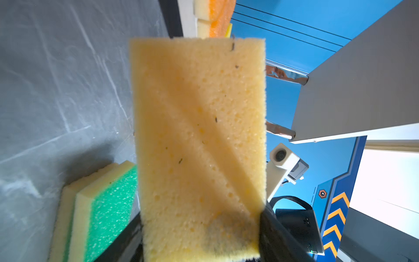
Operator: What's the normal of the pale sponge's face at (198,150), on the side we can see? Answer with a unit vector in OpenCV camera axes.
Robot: x=0.13, y=0.09, z=-0.99
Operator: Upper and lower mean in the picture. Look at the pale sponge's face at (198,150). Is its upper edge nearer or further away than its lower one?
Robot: nearer
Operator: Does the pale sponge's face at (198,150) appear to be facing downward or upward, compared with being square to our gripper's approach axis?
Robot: up
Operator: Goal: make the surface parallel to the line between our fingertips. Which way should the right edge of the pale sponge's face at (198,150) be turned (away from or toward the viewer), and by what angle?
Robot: turn it 5 degrees toward the viewer
